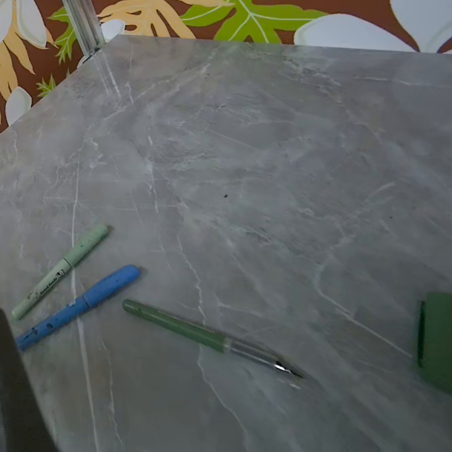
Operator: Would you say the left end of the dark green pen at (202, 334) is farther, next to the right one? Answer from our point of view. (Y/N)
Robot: Y
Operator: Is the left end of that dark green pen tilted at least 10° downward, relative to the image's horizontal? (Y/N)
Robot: N
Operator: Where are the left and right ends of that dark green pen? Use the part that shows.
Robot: (122, 302) and (303, 373)
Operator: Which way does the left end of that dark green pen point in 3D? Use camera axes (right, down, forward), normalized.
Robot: x=-0.96, y=-0.13, z=0.24
